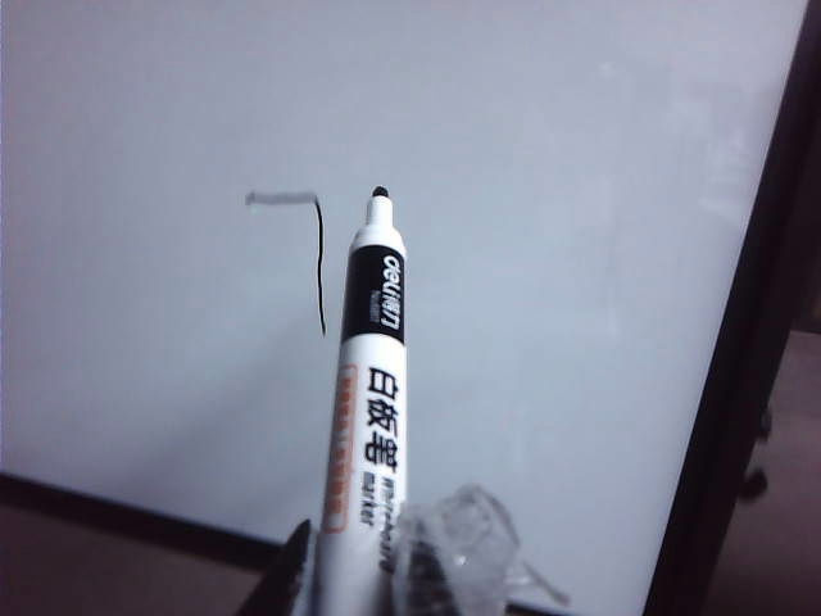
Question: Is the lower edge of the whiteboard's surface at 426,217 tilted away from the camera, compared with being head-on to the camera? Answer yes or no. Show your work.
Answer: Normal (right, down, forward): (-0.26, 0.35, -0.90)
Result: yes

